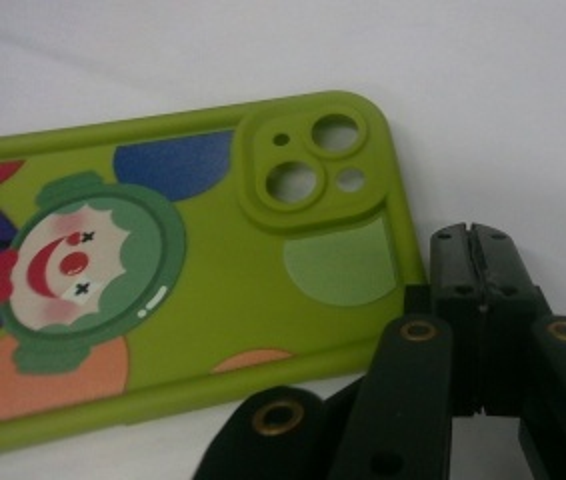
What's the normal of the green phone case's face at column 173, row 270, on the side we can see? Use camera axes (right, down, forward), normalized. (-0.23, -0.39, -0.89)
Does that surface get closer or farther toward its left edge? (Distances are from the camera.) Farther.
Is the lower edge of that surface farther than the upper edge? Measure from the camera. No.
